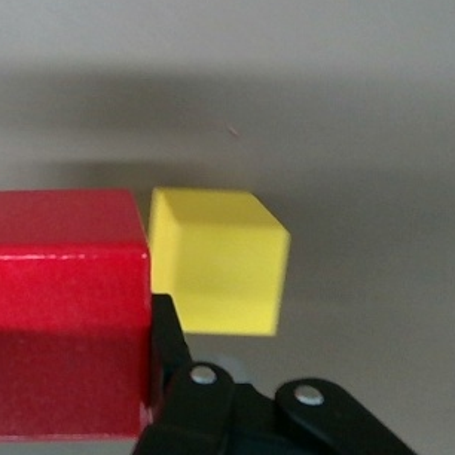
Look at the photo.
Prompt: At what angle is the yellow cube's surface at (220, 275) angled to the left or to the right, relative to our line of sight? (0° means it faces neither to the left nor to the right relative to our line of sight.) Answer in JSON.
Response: {"direction": "right", "degrees": 16}

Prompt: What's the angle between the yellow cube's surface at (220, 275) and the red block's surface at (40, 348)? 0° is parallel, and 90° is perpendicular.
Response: 5 degrees

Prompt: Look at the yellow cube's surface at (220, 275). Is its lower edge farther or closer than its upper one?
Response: farther

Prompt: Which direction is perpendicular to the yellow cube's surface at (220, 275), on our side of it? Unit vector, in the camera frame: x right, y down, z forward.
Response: (0.27, 0.35, -0.90)

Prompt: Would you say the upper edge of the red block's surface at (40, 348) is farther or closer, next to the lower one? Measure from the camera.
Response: closer

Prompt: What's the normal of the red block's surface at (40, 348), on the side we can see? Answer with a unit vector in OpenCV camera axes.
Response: (0.23, 0.28, -0.93)

